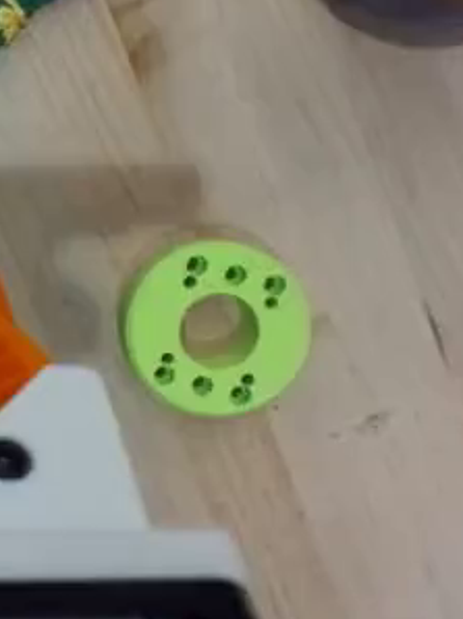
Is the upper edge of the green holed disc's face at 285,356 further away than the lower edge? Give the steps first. Normal (right, down, forward): [0.31, 0.19, -0.93]
Result: Nope.
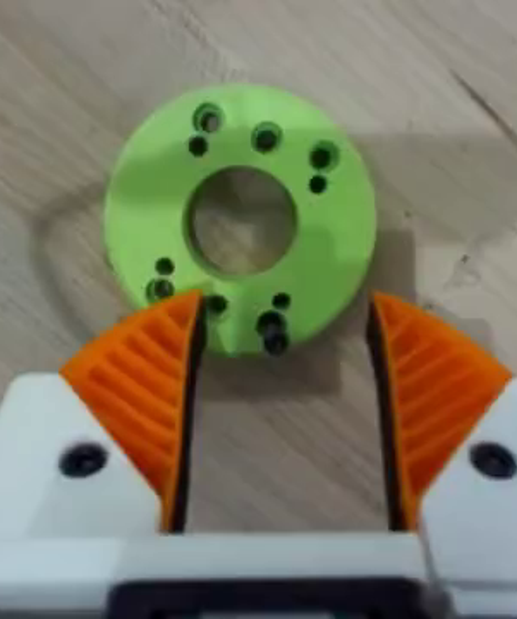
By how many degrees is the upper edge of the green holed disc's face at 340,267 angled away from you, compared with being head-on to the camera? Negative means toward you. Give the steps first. Normal (right, down, forward): [0.00, 0.17, -0.99]
Result: -6
